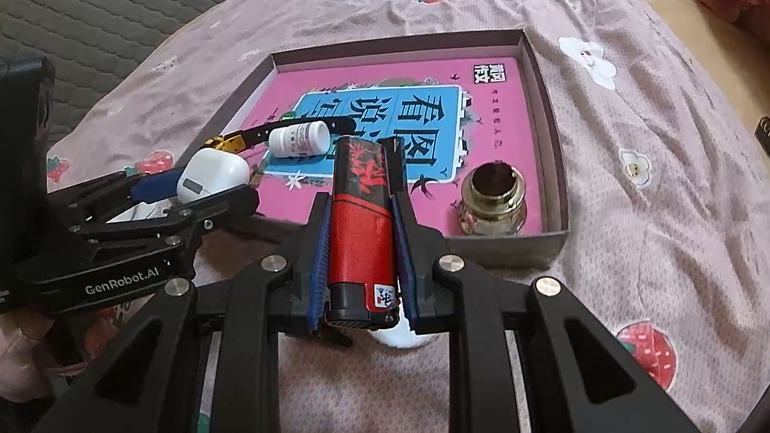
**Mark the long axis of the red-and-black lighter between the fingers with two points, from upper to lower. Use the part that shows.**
<360, 135> and <362, 329>

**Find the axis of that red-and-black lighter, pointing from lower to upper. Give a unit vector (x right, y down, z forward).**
(-0.05, -0.88, 0.48)

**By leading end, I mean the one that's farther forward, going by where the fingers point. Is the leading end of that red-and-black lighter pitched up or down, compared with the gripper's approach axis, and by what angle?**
Up by 29 degrees.

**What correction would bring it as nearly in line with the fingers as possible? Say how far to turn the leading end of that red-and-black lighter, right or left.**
Turn it right by 1 degree.

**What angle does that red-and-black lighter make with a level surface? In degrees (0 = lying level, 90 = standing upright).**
2 degrees.

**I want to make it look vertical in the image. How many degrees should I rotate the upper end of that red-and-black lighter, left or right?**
Turn it right by 1 degree.

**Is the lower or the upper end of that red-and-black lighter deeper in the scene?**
Upper.

